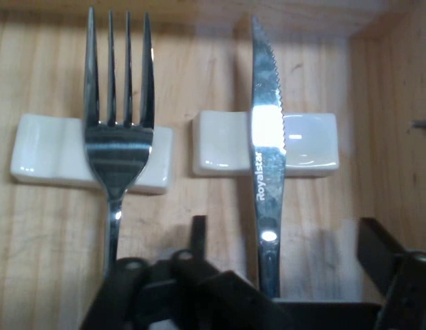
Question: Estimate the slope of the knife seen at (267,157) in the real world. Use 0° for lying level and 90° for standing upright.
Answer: 4°

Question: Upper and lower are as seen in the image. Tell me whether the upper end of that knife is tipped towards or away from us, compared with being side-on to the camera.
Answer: away

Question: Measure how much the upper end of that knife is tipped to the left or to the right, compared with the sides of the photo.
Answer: 1° left

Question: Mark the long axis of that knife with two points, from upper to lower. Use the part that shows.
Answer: (265,15) and (269,297)

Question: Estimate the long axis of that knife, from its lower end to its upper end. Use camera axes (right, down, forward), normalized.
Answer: x=0.00, y=-0.99, z=0.15

